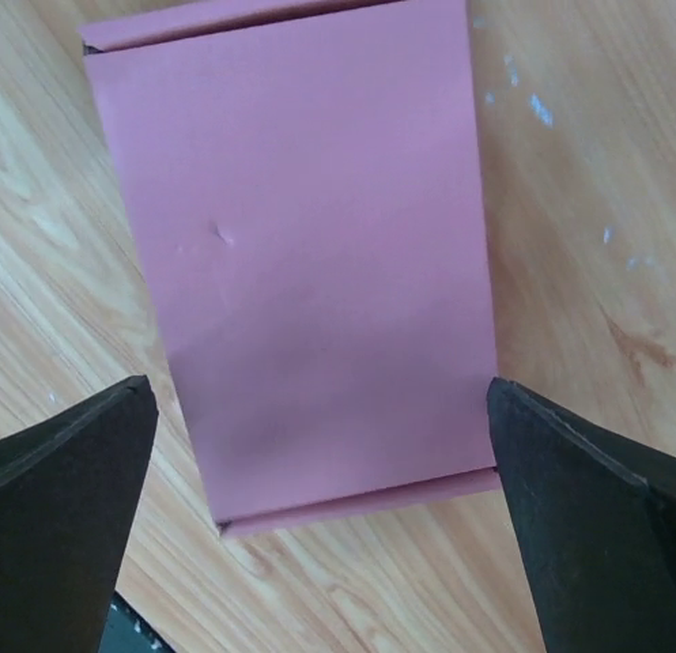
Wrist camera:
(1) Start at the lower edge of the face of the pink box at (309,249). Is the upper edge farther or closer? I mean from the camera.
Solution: closer
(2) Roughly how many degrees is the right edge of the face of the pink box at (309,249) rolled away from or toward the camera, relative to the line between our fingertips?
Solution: 4° away from the camera
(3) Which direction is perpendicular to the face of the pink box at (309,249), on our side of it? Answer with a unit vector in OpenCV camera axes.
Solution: [0.07, 0.32, -0.94]
